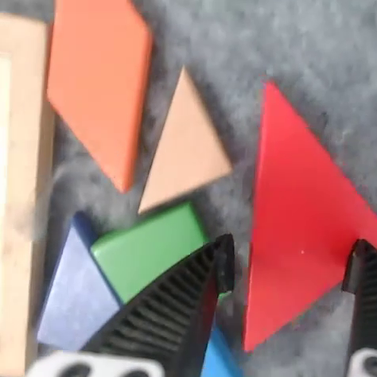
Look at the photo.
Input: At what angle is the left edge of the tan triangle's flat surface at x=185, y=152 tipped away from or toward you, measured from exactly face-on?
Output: away by 10 degrees
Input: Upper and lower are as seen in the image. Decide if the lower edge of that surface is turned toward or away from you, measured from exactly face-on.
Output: away
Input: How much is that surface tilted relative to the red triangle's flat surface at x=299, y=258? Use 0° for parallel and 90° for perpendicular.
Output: 9 degrees
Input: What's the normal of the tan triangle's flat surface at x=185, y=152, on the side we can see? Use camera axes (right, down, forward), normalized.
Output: [-0.16, 0.27, -0.95]
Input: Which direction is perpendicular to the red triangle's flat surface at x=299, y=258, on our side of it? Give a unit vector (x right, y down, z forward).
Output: [-0.01, 0.23, -0.97]
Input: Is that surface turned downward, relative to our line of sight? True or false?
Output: true
